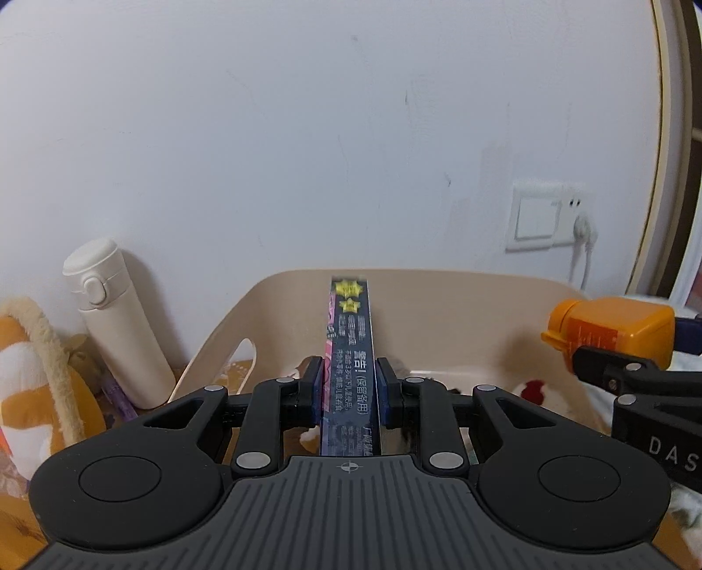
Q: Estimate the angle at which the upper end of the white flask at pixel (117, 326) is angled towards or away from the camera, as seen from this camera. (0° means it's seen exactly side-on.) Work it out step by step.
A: Ends: upper (84, 244); lower (160, 404)
Axis, lower to upper (right, down, forward): x=-0.05, y=-0.86, z=-0.50
Result: Towards by 28°.
